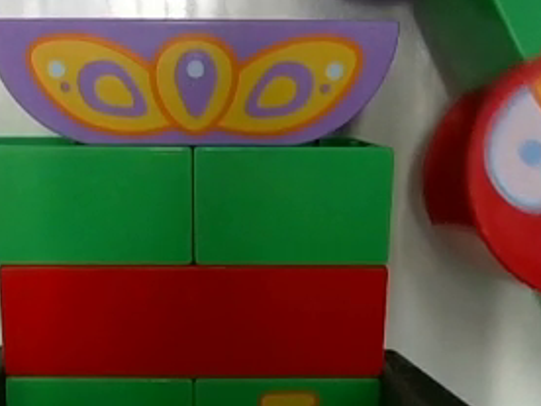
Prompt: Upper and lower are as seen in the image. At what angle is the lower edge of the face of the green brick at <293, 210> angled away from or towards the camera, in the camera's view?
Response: 9° away

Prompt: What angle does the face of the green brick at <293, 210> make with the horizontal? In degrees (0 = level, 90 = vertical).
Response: 3°

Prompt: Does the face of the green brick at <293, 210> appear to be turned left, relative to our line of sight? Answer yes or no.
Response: no

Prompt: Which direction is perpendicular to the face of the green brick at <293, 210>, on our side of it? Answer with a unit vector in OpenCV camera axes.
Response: (0.12, 0.15, -0.98)

